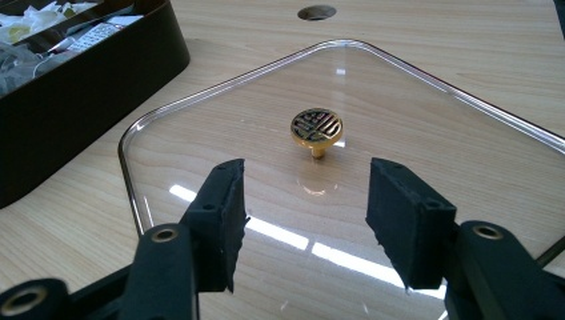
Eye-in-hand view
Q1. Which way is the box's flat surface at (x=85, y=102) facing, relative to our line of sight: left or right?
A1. right

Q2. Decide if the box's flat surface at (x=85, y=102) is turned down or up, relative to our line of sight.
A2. down

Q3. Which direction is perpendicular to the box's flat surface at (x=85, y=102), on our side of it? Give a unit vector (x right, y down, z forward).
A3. x=0.88, y=0.29, z=-0.38

